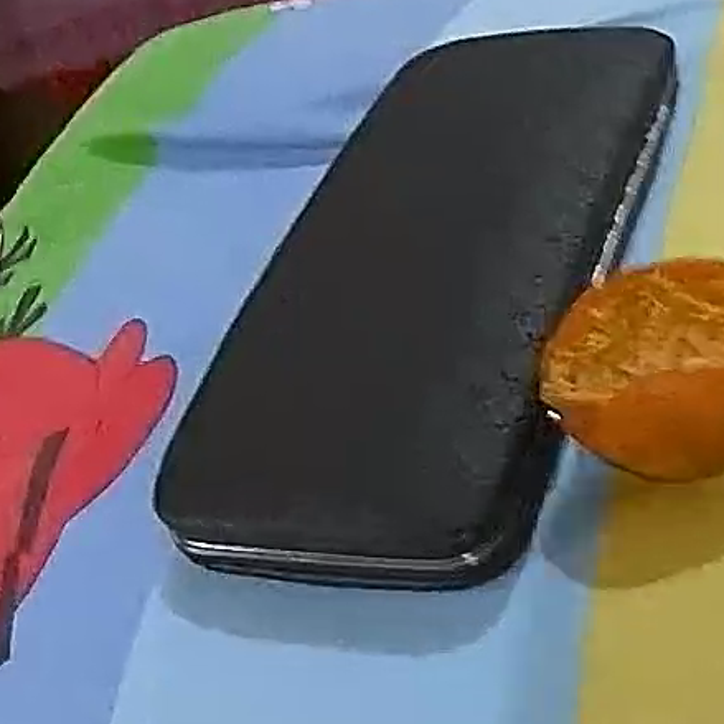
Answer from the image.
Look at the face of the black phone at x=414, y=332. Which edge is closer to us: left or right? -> Right.
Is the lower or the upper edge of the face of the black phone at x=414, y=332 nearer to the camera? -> Lower.
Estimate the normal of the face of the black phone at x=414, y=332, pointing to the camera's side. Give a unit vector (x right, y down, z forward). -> [-0.38, -0.67, -0.64]
